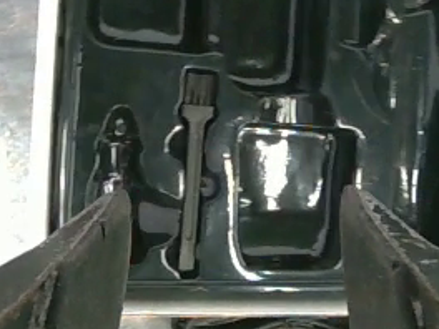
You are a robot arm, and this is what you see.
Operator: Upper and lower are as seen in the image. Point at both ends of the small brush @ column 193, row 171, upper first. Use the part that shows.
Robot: column 200, row 70 and column 186, row 273
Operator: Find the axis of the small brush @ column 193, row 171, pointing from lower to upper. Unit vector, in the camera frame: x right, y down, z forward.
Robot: (0.07, -0.99, -0.12)
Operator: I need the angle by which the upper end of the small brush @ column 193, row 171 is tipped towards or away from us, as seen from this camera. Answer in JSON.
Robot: {"direction": "towards", "degrees": 8}
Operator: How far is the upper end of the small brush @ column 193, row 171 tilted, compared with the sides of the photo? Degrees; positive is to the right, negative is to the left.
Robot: 4
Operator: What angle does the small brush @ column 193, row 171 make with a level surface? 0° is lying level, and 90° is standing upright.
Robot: 1 degree
